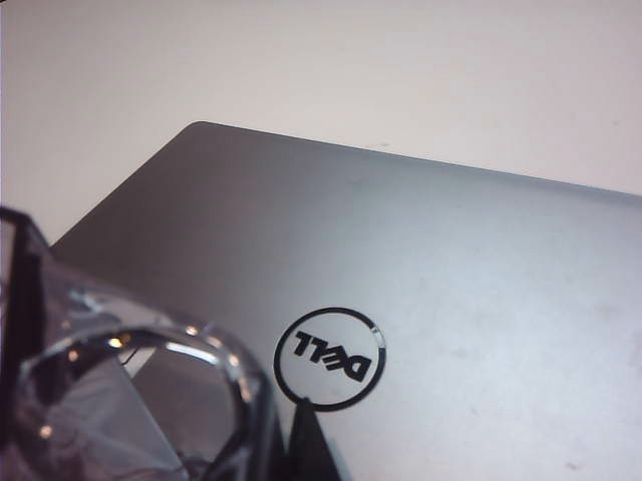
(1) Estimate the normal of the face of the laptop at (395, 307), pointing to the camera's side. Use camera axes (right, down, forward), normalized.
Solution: x=-0.19, y=-0.67, z=-0.72
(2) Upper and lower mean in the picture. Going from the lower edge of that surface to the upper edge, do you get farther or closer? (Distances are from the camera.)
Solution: farther
